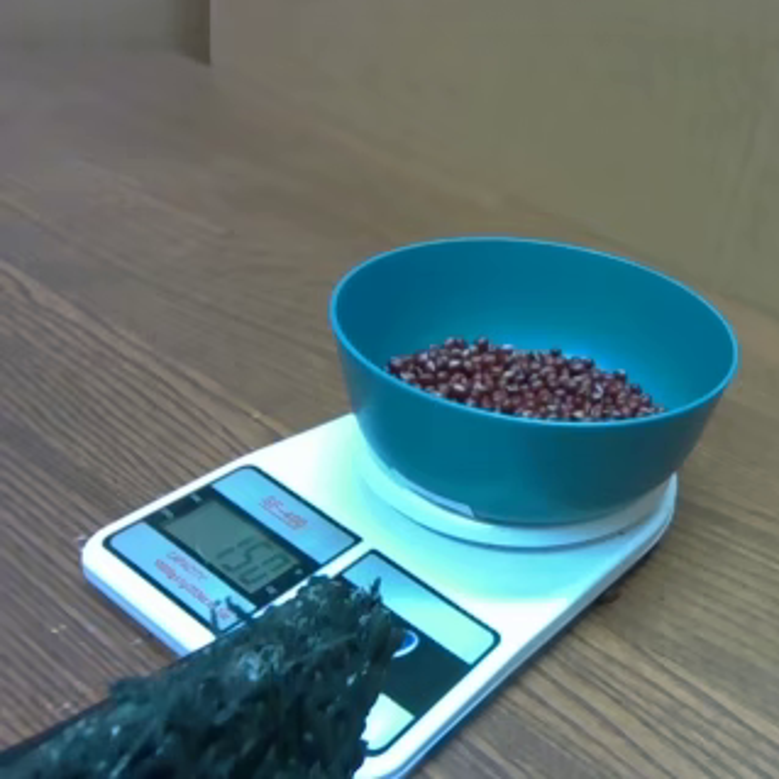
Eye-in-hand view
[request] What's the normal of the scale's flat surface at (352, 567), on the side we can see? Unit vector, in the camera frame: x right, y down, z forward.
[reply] (-0.04, -0.81, -0.59)
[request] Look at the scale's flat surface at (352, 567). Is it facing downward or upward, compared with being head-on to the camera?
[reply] up
